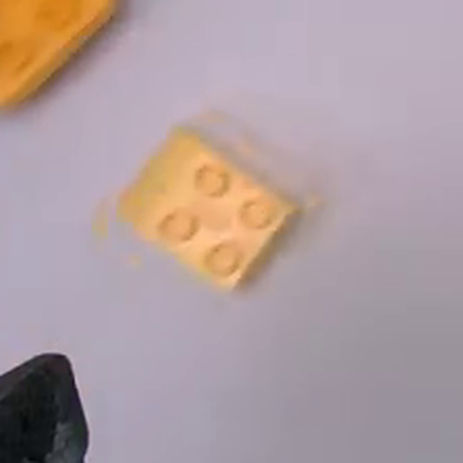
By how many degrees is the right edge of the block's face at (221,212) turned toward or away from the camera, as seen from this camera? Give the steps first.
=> Normal (right, down, forward): x=-0.10, y=-0.05, z=-0.99
Result: 6 degrees toward the camera.
